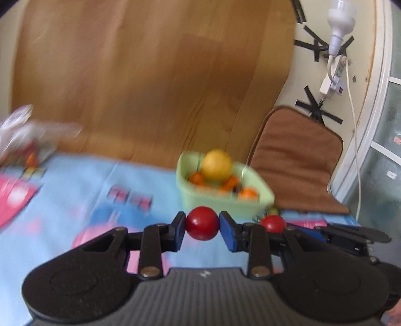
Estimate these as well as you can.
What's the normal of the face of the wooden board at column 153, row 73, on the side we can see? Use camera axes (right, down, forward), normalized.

(0.10, 0.47, -0.88)

